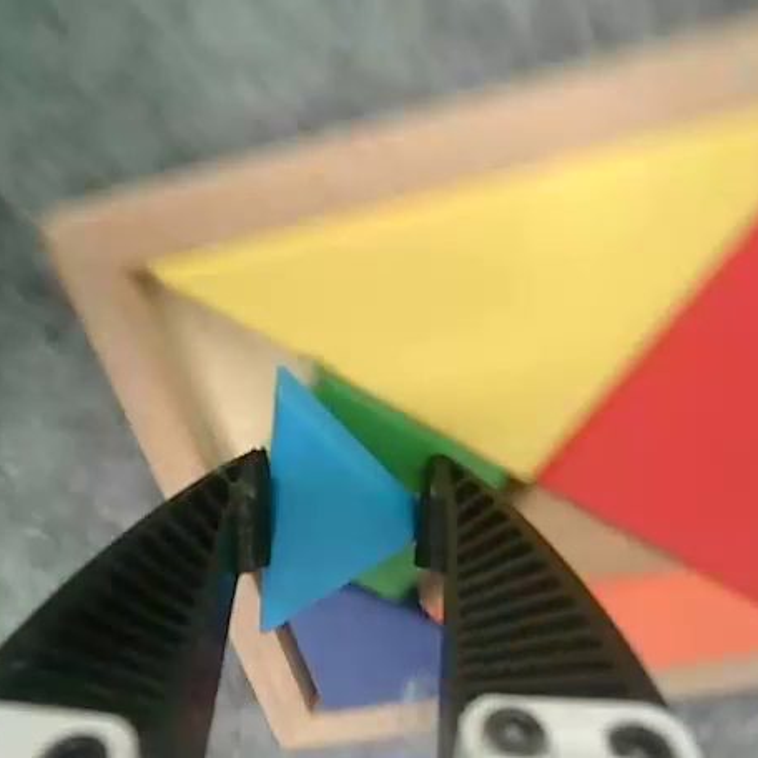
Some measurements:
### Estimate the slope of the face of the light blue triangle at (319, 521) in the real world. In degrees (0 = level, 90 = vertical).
6°

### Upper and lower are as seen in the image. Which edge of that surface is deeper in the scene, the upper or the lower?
Lower

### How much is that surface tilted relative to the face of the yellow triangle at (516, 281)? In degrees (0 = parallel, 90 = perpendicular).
6°

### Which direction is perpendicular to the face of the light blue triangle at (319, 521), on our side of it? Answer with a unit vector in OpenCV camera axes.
x=-0.01, y=0.40, z=-0.92

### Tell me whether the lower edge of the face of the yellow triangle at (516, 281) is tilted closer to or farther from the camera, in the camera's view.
Farther

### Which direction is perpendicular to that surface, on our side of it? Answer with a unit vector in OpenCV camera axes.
x=0.03, y=0.49, z=-0.87

